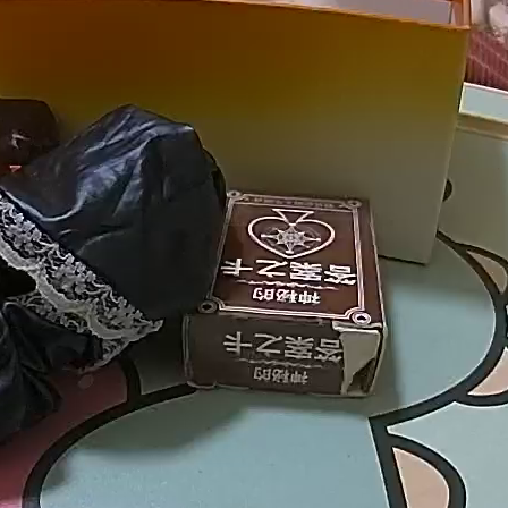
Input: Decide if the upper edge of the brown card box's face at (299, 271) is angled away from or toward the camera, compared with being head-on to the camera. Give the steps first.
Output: Normal (right, down, forward): x=0.05, y=-0.83, z=-0.56
Result: away from the camera
